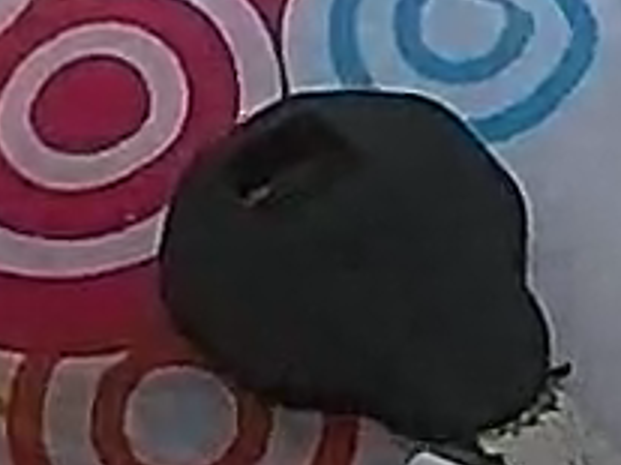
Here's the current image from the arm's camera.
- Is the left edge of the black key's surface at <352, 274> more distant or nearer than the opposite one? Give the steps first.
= Normal (right, down, forward): [-0.15, -0.58, -0.80]
Result: More distant.
